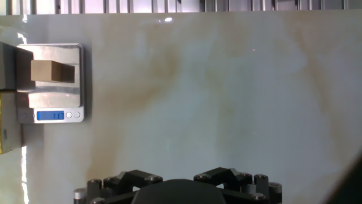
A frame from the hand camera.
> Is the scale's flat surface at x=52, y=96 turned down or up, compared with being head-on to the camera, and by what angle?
0 degrees
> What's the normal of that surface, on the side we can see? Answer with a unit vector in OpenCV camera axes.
x=0.02, y=0.02, z=-1.00
